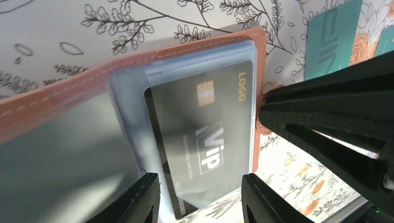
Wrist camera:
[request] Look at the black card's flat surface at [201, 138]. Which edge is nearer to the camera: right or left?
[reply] The left edge
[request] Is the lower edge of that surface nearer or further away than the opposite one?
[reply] Further away
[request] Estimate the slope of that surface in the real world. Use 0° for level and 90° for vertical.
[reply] 3 deg
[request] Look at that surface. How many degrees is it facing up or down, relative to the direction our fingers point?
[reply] Down by 1 deg
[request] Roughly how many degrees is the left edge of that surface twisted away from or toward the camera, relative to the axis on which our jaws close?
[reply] Toward the camera by 26 deg
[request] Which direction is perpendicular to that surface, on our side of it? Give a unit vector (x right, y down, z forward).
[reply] (0.43, 0.38, -0.82)
